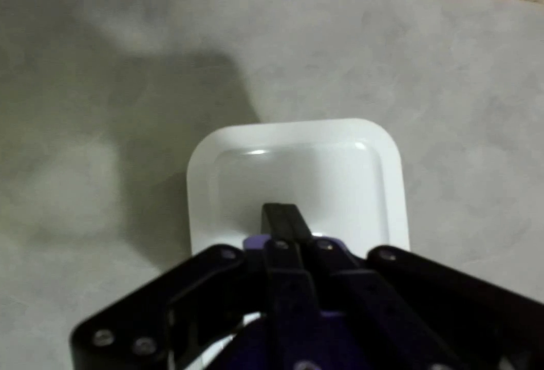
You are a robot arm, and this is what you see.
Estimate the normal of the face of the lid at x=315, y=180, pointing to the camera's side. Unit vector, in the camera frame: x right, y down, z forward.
[0.15, 0.00, -0.99]
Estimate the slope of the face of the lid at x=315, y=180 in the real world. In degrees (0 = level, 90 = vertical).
7 degrees.
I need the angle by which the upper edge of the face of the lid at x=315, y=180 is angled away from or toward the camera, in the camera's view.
Away from the camera by 1 degree.
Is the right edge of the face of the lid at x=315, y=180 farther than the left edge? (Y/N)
Y
